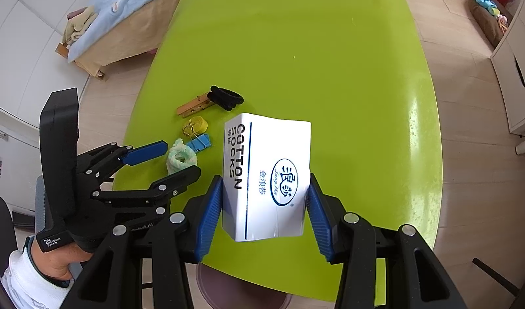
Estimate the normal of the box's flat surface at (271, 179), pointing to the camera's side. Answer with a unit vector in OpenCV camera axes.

[0.34, -0.05, -0.94]

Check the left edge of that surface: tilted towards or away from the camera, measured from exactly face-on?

towards

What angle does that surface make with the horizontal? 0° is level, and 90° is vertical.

39°

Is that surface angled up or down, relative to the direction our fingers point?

up

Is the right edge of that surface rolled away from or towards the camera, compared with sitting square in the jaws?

away

